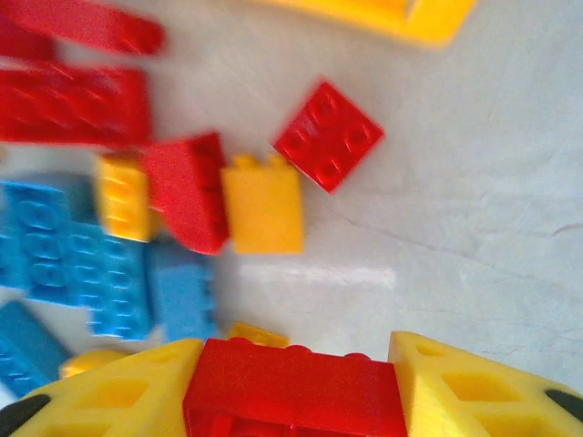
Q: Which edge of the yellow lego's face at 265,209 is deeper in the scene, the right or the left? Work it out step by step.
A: Normal (right, down, forward): x=-0.11, y=0.34, z=-0.93
Result: the left edge
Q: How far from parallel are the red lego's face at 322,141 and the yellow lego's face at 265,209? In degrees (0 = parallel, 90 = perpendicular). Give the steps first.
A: Normal (right, down, forward): x=-0.12, y=0.31, z=-0.94
Other normal: x=-0.11, y=0.34, z=-0.93
Result: 2°
